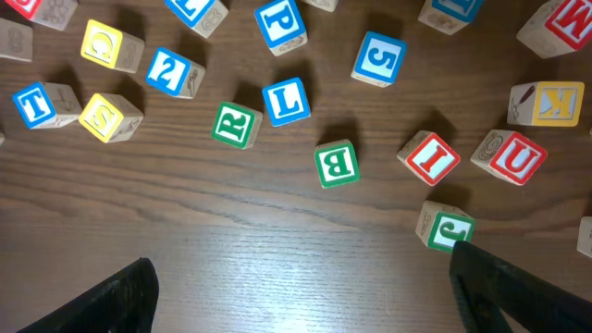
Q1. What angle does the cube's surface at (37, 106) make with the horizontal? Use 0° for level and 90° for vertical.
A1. 0°

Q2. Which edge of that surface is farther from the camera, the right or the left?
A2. the left edge

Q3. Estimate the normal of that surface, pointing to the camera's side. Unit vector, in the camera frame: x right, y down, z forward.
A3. (-0.10, 0.17, -0.98)

